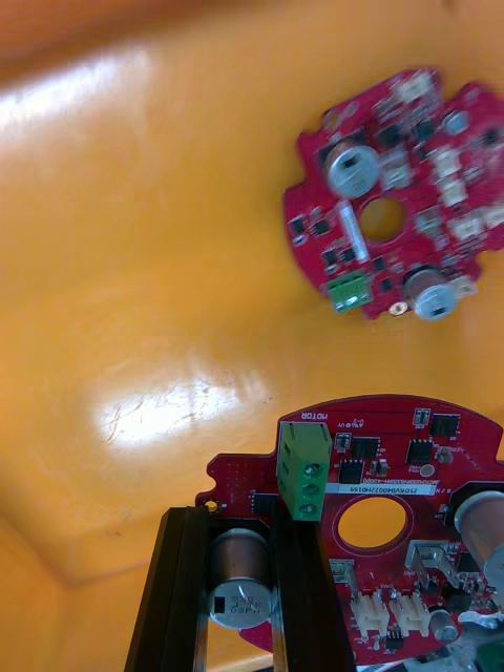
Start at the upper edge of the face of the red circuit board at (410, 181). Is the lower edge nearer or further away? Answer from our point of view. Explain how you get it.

Normal (right, down, forward): x=-0.03, y=0.58, z=-0.82
Result: Further away

